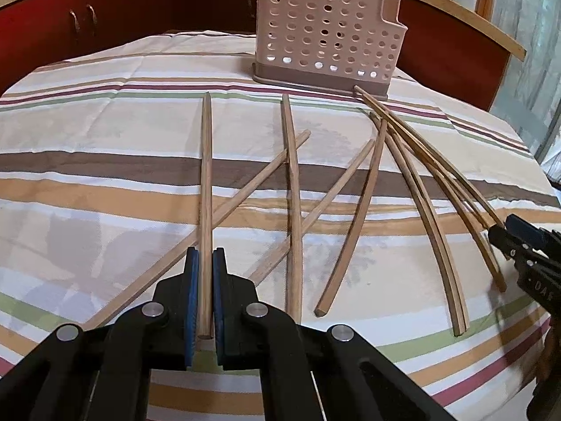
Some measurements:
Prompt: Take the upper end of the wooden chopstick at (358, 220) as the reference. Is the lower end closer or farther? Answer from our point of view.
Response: closer

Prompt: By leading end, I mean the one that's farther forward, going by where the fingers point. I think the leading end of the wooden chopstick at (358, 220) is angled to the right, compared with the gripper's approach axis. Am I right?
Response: yep

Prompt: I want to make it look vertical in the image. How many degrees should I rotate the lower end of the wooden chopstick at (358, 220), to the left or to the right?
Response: turn it 19 deg right

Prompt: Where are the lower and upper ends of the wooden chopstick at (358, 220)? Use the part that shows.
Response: (318, 316) and (384, 119)

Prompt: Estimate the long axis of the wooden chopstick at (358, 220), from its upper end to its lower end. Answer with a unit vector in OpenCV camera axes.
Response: (-0.43, 0.66, -0.61)

